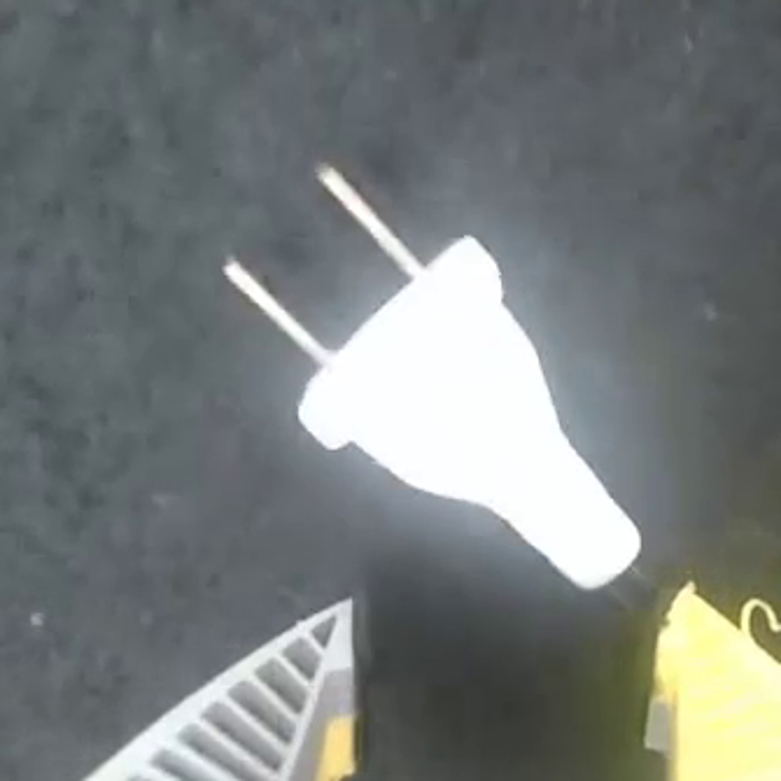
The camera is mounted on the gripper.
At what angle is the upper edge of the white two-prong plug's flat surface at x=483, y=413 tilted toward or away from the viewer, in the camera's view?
Toward the viewer by 17°

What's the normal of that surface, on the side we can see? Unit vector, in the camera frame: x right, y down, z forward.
(-0.04, 0.27, -0.96)

